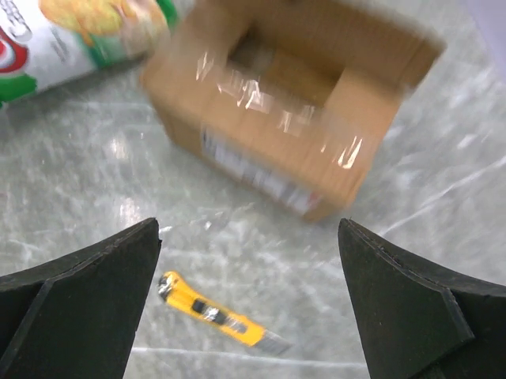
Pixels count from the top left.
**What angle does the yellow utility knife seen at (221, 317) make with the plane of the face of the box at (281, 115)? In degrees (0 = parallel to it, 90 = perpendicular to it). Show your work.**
Ends: left (157, 283); right (287, 352)
Axis, right to left (right, down, forward): (-0.89, -0.46, 0.03)
Other normal: (0.07, -0.21, -0.97)
Result: 0°.

